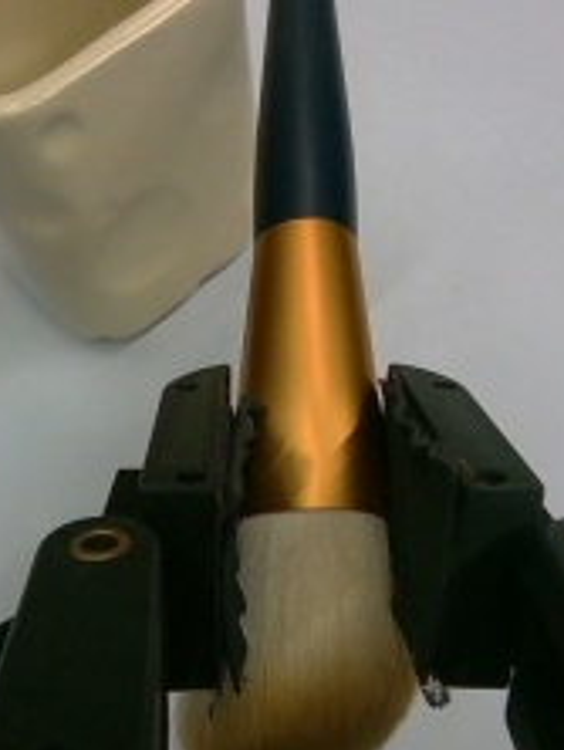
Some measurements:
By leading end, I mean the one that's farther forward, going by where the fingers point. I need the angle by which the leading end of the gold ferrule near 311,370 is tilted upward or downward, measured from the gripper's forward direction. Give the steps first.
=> Ends: upper 302,220; lower 319,518
Axis, lower to upper (right, down, forward): (-0.04, -0.89, 0.46)
Fingers: (-0.05, -0.26, 0.96)
Result: up by 47 degrees
